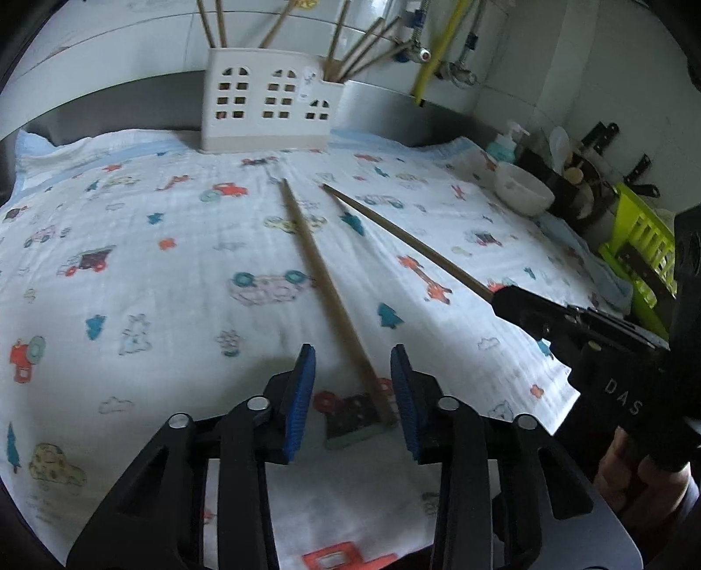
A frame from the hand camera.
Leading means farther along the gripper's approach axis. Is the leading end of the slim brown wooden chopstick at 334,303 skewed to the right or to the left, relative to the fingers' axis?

left

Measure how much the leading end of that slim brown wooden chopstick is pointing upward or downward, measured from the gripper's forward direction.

up by 35 deg

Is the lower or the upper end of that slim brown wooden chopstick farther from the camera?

upper

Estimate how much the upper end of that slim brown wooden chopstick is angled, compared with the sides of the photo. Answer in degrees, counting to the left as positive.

24

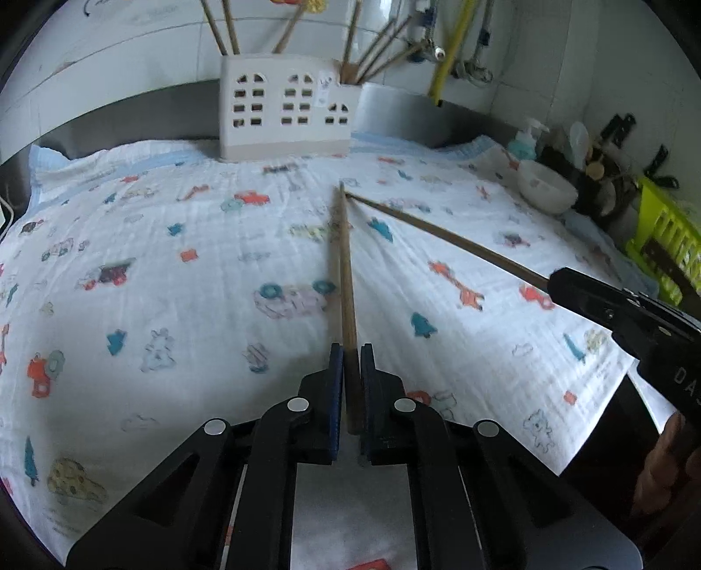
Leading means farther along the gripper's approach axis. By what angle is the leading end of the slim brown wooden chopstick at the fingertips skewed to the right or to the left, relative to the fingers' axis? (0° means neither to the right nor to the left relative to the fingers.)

left by 4 deg

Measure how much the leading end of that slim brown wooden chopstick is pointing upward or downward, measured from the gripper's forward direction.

up by 30 deg

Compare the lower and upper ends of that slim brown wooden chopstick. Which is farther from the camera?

upper

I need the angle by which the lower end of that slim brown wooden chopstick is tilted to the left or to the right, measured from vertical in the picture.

right by 4 deg

